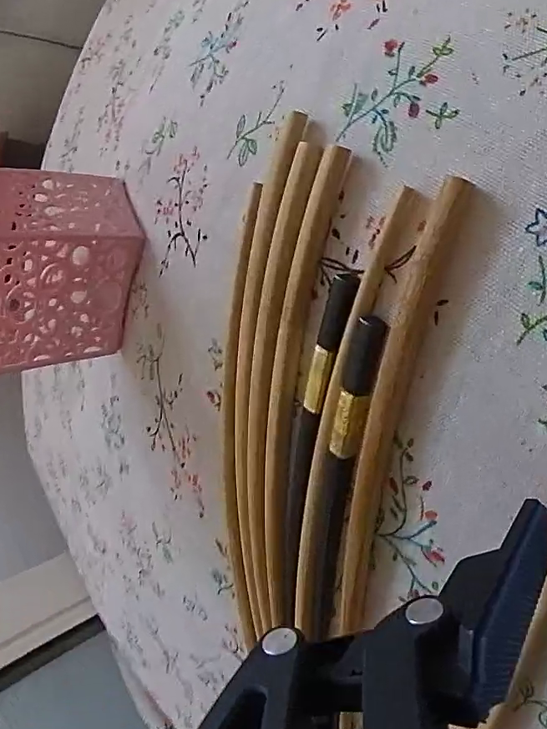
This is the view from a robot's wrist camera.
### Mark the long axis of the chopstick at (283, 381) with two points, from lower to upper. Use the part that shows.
(280, 622) and (338, 146)

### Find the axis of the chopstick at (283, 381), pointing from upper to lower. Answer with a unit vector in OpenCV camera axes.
(-0.13, 0.94, 0.32)

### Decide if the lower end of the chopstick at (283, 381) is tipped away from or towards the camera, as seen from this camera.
Away

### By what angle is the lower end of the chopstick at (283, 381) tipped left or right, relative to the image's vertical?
7 degrees left

